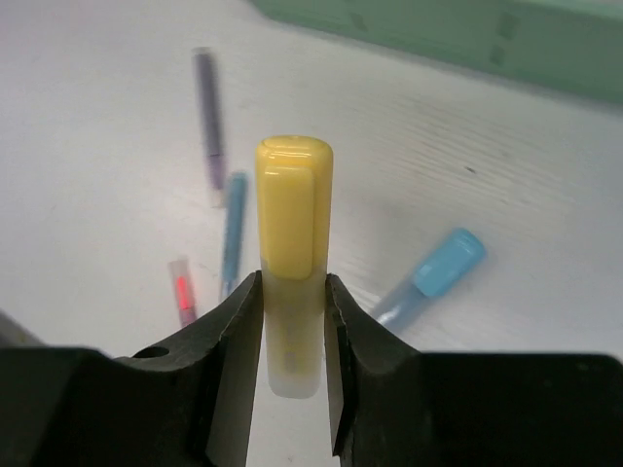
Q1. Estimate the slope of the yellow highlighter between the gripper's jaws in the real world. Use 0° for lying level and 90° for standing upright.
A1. 26°

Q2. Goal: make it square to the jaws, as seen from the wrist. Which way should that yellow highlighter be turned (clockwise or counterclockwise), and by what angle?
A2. turn it 2° CCW

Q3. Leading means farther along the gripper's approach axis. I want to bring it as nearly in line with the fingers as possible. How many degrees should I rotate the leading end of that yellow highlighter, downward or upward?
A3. turn it 72° down

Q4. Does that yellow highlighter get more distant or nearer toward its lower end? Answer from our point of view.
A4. more distant

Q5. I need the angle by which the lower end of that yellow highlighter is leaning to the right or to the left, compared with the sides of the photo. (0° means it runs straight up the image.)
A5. 1° left

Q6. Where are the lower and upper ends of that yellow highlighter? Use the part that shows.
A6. column 291, row 398 and column 295, row 135

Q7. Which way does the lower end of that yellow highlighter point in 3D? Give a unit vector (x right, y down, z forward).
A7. x=-0.04, y=0.84, z=0.54

